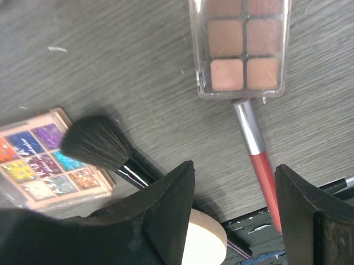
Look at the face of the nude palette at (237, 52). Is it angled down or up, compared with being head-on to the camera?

Down

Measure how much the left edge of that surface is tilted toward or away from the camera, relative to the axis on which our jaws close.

Away from the camera by 1 degree

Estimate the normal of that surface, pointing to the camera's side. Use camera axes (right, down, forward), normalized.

x=-0.23, y=0.46, z=-0.86

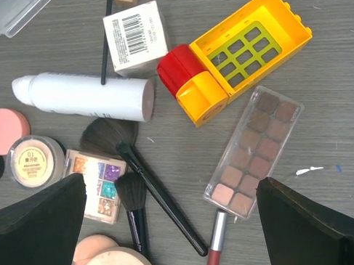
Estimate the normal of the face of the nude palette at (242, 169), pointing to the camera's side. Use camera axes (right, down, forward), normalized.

x=-0.22, y=-0.08, z=-0.97

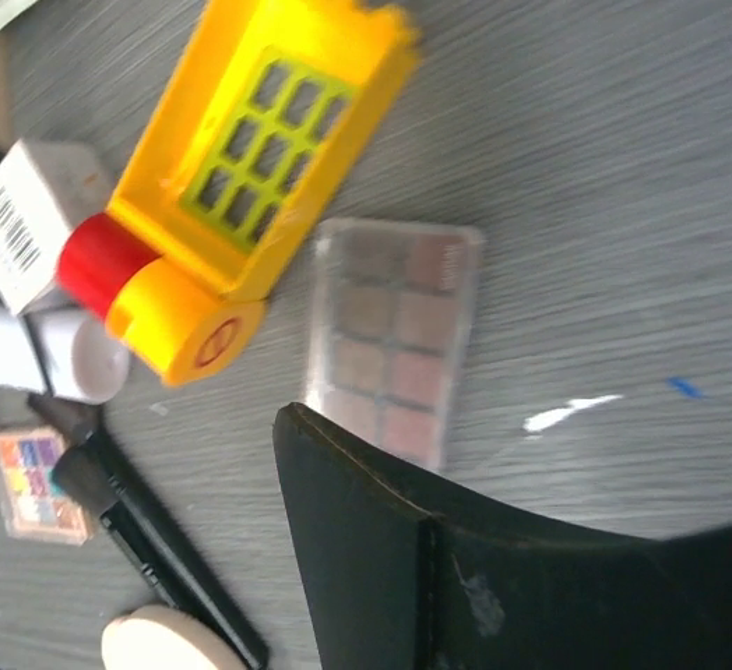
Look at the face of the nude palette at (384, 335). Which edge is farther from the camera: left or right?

The left edge

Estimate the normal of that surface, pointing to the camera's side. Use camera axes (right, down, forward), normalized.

x=-0.34, y=0.21, z=-0.92

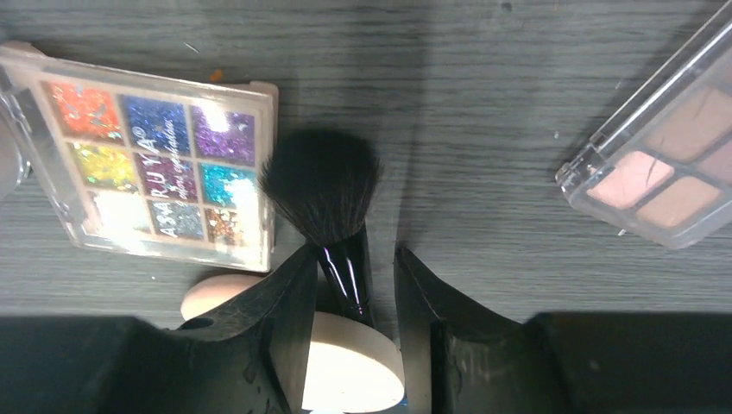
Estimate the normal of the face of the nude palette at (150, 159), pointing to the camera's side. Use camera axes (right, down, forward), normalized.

x=-0.01, y=0.67, z=-0.75

